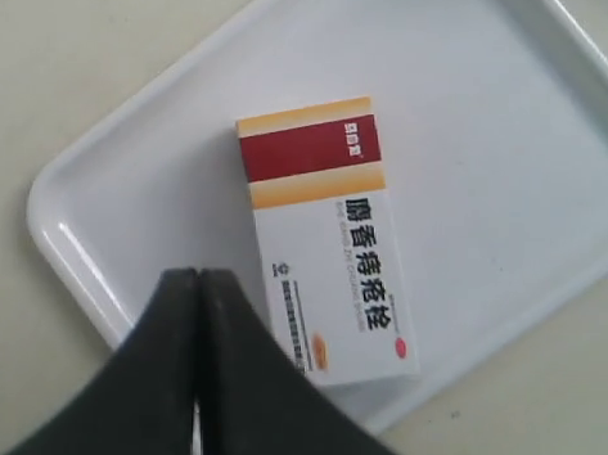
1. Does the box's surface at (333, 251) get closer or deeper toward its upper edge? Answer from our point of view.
closer
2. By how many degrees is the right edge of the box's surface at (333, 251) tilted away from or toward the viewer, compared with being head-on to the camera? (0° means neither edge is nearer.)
7 degrees away
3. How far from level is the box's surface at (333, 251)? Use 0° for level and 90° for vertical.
3 degrees
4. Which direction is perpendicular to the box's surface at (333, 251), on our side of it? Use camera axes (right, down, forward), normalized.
(0.08, 0.14, -0.99)
